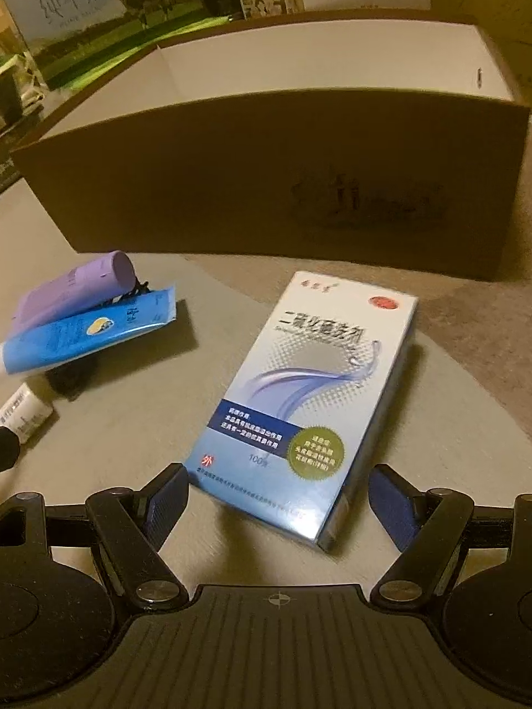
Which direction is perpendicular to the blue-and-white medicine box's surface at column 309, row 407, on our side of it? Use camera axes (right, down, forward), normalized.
(-0.21, -0.53, -0.82)
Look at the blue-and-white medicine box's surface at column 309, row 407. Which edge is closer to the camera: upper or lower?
lower
